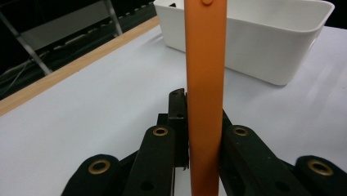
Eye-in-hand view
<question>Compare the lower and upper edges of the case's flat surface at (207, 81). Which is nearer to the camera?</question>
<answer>Upper.</answer>
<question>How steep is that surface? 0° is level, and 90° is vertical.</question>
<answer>62°.</answer>
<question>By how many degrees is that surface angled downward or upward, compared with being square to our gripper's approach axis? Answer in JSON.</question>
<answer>{"direction": "none", "degrees": 0}</answer>
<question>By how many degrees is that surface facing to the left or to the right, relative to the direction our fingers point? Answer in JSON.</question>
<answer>{"direction": "left", "degrees": 3}</answer>
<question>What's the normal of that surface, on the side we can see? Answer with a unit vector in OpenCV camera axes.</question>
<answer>x=-0.05, y=0.32, z=-0.95</answer>
